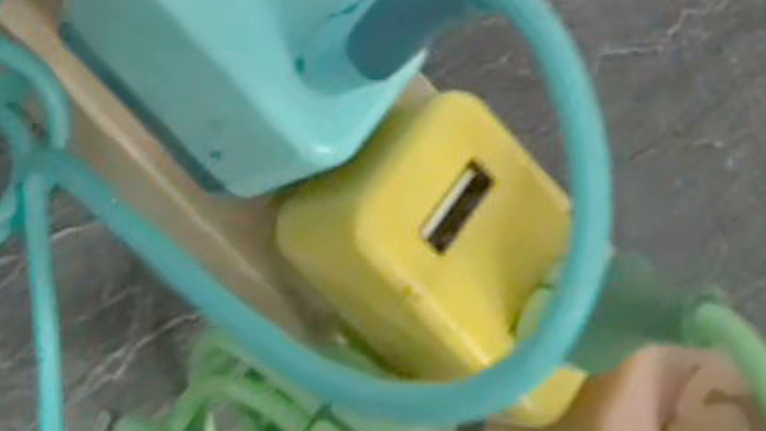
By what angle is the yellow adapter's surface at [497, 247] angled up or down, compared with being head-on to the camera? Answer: 0°
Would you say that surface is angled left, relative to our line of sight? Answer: no
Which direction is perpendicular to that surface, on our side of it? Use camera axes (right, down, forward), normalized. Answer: (0.38, -0.02, -0.93)
